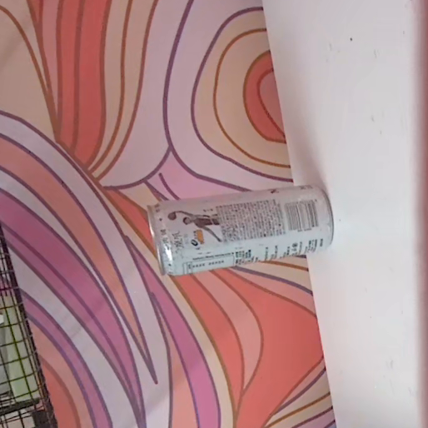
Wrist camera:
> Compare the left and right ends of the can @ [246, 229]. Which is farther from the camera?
the right end
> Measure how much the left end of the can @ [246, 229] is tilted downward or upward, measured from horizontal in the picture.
7° downward
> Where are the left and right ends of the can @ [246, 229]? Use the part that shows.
[153, 241] and [332, 218]
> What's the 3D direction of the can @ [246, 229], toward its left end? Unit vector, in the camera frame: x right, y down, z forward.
x=-0.98, y=0.14, z=-0.12
